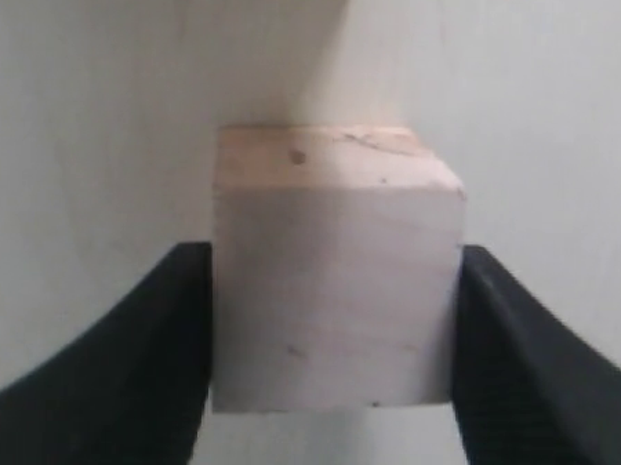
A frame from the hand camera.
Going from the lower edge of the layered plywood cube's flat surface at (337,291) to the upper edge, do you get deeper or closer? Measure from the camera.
closer

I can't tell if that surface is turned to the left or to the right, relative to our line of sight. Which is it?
right

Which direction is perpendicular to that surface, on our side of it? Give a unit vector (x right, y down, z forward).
[0.11, 0.32, -0.94]

